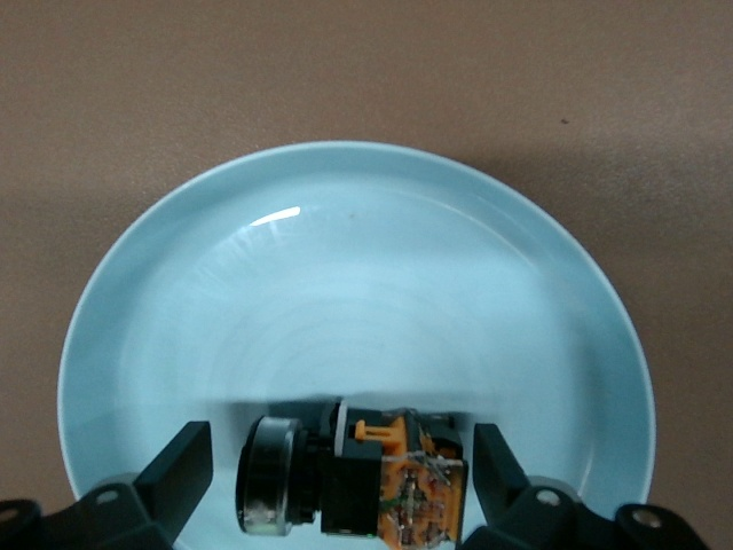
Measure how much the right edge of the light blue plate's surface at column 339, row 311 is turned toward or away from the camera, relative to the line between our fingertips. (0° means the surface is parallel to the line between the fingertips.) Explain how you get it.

Normal (right, down, forward): x=-0.10, y=0.21, z=-0.97
Line between the fingertips: x=1.00, y=-0.02, z=-0.01
Result: 5° toward

